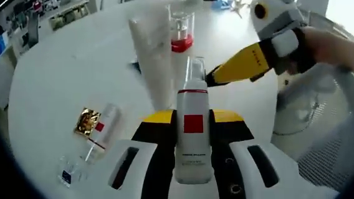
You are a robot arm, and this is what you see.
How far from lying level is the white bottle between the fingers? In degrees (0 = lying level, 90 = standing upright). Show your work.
Ends: lower (195, 183); upper (191, 78)
Axis, upper to lower (right, down, forward): (-0.02, 0.95, -0.32)
Up: (-0.03, -0.58, -0.81)
Result: 17°
